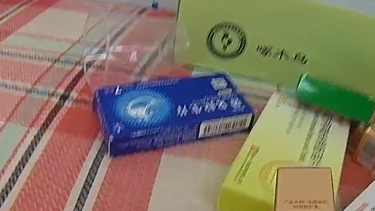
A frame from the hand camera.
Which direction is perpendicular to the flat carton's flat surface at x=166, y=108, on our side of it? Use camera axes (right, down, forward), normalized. x=0.12, y=-0.79, z=-0.60
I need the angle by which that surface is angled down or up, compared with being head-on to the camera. up by 52 degrees
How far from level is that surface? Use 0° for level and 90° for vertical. 2 degrees
